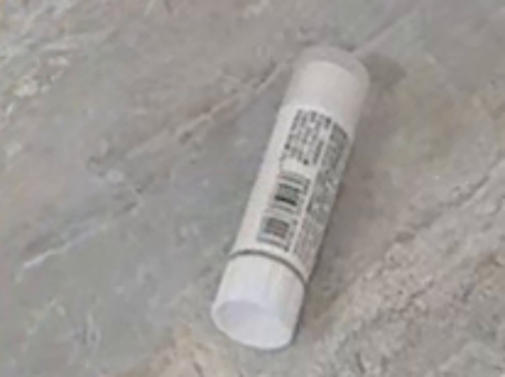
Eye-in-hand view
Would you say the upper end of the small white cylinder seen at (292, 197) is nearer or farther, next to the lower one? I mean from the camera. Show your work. Ends: upper (339, 50); lower (244, 346)
Axis, lower to upper (right, down, forward): [0.29, -0.80, 0.53]
Result: Farther.
